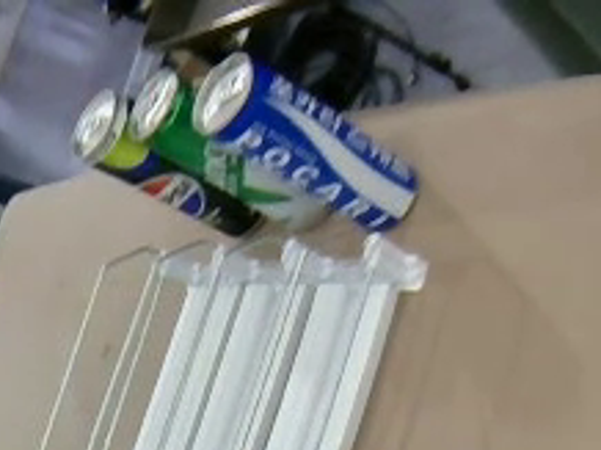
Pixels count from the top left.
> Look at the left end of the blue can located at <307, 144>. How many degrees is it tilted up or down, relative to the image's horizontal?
Up by 31 deg.
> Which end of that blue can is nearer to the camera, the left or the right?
Left.
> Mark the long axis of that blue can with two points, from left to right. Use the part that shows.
<203, 84> and <408, 209>
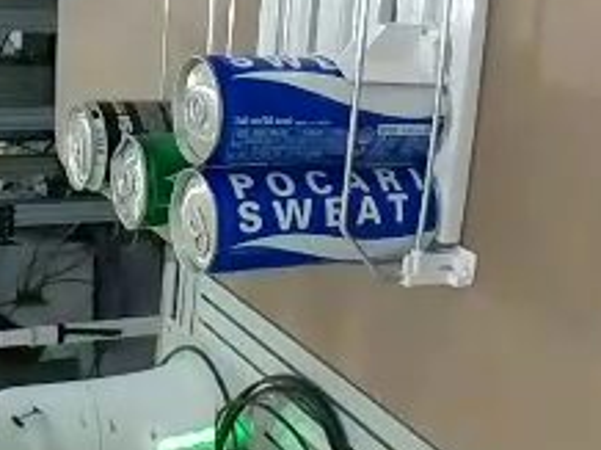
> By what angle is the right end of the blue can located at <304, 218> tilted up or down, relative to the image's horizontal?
Up by 1 deg.
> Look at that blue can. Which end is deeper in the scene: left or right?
Right.
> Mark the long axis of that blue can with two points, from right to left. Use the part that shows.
<437, 217> and <171, 220>
